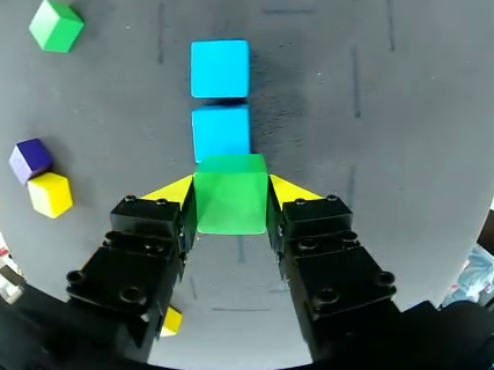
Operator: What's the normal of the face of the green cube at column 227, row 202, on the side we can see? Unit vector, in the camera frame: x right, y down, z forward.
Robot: [0.02, 0.46, -0.89]
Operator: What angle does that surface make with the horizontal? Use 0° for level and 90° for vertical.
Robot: 5 degrees
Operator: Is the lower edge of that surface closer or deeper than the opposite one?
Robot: Deeper
